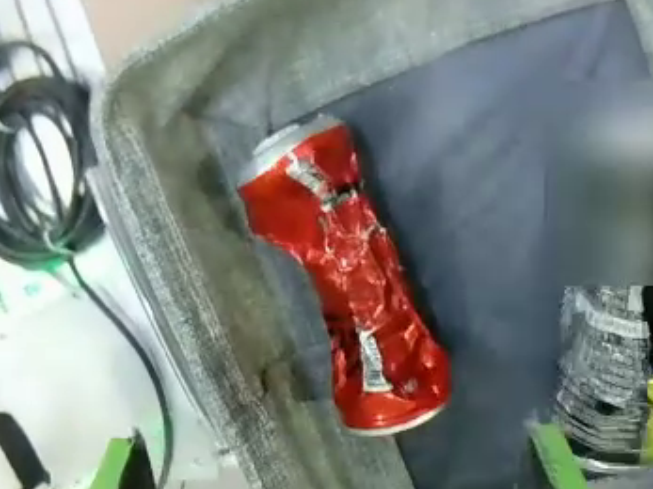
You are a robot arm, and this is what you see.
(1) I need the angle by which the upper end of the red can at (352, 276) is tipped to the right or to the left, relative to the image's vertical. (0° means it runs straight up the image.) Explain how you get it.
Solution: Ends: upper (284, 128); lower (419, 424)
Result: 24 degrees to the left.
